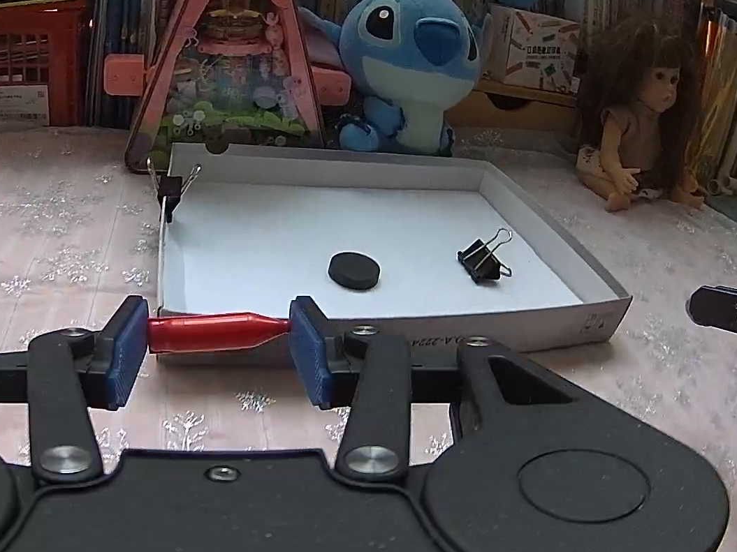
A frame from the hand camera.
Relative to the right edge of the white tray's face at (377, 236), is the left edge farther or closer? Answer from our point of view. Closer
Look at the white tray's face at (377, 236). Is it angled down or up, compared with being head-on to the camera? Up
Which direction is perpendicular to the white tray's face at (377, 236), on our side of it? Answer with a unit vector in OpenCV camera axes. x=0.22, y=-0.81, z=-0.55
